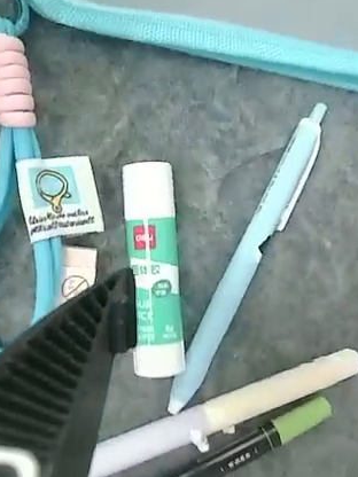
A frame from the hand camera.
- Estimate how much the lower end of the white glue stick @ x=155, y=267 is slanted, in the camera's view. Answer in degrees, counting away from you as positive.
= 4
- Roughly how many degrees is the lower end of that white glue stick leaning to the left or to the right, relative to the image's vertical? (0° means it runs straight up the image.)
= right by 6°
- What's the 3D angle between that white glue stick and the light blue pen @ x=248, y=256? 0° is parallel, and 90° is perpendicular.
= 35°
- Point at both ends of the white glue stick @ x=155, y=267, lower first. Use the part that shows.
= x=166, y=378 and x=144, y=162
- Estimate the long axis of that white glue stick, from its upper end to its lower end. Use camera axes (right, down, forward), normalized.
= (0.11, 0.99, 0.01)
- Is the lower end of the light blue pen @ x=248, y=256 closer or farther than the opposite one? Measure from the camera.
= closer
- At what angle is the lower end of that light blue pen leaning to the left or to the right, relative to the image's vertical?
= left by 27°
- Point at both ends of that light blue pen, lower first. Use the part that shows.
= x=170, y=412 and x=325, y=104
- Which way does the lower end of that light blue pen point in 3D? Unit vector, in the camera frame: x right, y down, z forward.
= (-0.47, 0.87, -0.12)
